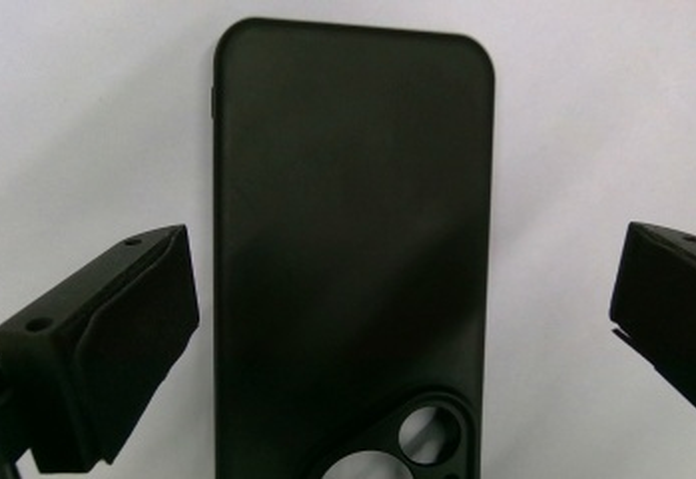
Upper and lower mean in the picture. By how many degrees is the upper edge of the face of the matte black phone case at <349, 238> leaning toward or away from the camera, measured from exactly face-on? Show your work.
Normal (right, down, forward): [0.08, 0.07, -0.99]
Result: toward by 4°

